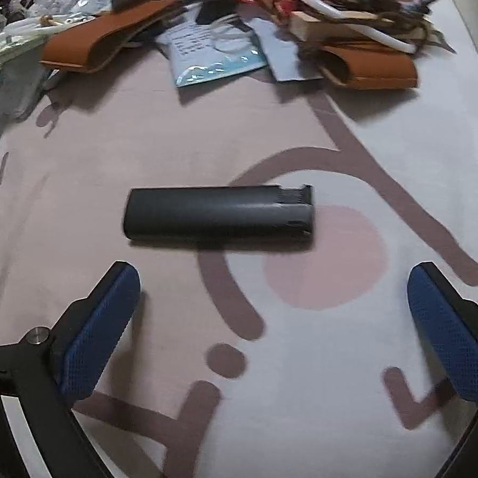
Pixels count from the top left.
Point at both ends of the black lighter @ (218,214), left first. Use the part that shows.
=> (123,214) and (313,212)
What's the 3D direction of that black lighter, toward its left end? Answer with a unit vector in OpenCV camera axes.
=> (-0.98, 0.01, 0.18)
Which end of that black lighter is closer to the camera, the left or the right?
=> Right.
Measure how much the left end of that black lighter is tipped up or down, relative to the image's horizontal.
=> 1 degree down.
